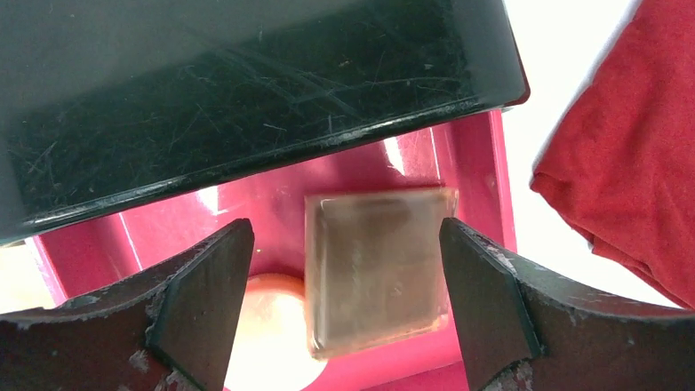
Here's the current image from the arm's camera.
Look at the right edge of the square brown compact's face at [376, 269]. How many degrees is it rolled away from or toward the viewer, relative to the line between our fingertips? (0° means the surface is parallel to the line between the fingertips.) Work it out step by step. Normal (right, down, forward): x=0.24, y=0.14, z=-0.96
Line between the fingertips: x=1.00, y=-0.01, z=-0.01
Result: away by 14 degrees
